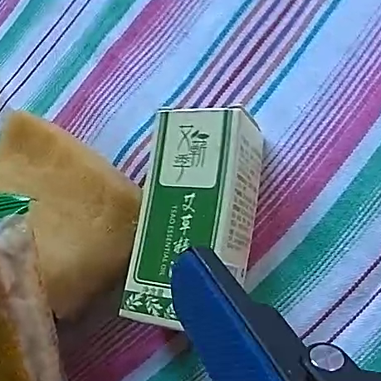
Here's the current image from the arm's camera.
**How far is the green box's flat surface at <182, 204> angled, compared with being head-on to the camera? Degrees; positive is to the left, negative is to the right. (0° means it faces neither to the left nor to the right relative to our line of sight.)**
23

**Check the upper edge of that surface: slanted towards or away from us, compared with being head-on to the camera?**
Away

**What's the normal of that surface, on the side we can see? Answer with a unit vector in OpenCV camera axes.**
(-0.37, -0.19, -0.91)

